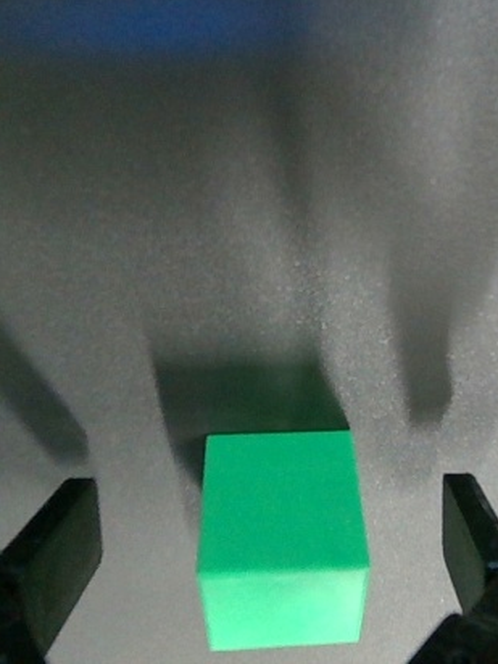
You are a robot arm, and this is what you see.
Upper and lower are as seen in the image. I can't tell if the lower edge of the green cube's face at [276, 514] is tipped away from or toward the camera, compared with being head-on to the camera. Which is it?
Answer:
Toward.
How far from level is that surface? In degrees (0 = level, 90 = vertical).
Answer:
88°.
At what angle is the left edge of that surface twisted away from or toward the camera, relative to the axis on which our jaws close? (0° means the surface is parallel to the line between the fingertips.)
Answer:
Toward by 2°.
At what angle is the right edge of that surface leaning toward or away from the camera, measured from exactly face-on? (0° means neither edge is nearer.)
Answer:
Toward by 2°.
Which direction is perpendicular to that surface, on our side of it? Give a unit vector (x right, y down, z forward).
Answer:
[-0.05, -0.72, -0.70]
